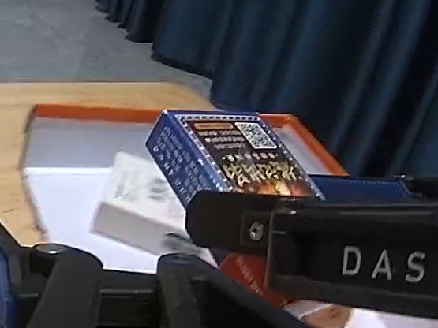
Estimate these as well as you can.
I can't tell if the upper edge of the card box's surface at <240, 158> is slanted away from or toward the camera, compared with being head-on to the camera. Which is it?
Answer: away
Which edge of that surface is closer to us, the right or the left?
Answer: left
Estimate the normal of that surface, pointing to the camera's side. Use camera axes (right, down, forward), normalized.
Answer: [0.48, -0.71, -0.52]
